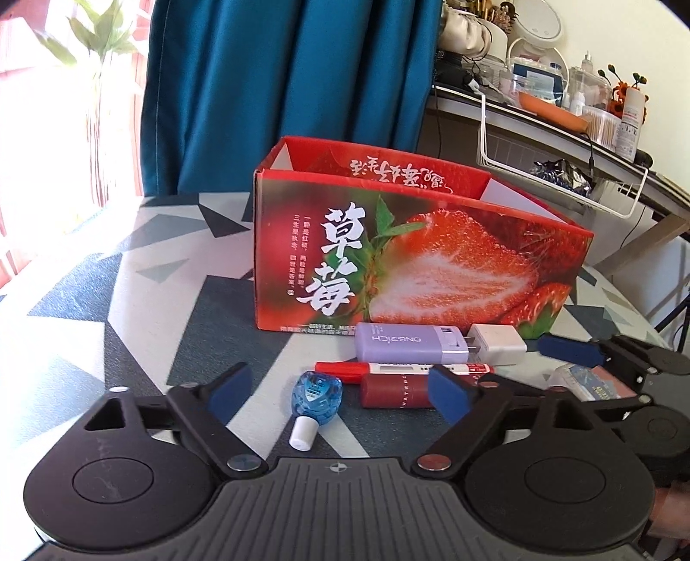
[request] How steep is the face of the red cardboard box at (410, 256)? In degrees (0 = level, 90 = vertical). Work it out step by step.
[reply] Normal (right, down, forward): x=0.10, y=0.51, z=-0.86
Up: x=0.15, y=-0.85, z=-0.51
Result: 89°
